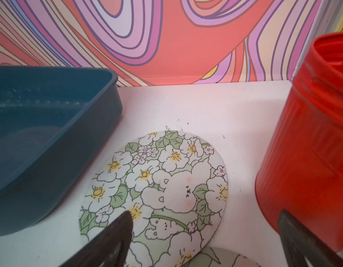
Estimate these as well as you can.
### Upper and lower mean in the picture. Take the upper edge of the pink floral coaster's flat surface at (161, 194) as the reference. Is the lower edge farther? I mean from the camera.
no

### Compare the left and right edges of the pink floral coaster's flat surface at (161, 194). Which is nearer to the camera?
right

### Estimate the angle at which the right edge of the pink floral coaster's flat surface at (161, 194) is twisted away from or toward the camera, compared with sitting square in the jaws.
1° away

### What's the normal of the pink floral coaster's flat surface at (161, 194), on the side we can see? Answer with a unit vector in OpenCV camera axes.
[-0.14, -0.73, -0.67]

